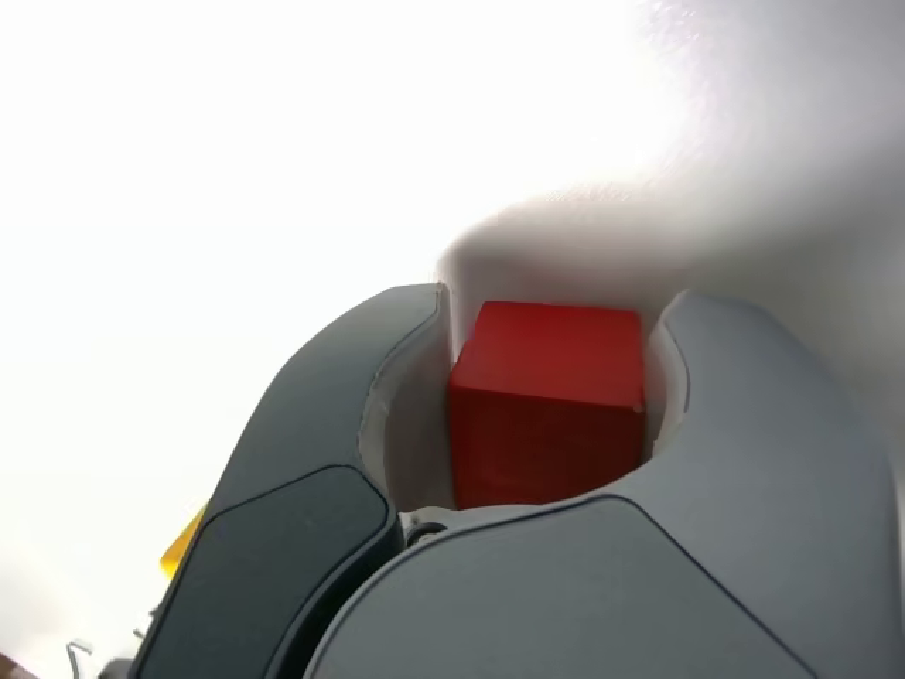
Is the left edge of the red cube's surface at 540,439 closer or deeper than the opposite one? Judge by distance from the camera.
Deeper.
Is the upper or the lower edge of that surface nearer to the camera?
The upper edge.
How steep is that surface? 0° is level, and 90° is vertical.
6°.
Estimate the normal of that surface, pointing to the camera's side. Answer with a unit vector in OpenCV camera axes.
(-0.28, 0.43, -0.86)
